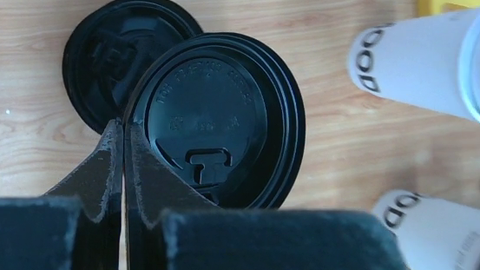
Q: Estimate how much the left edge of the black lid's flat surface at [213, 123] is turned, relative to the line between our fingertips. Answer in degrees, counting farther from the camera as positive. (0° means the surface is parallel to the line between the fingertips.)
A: -12
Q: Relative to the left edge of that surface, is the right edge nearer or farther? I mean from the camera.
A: farther
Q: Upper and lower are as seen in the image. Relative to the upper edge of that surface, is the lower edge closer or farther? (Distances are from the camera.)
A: farther
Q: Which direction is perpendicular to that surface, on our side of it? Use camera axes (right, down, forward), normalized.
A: x=0.48, y=0.20, z=-0.85
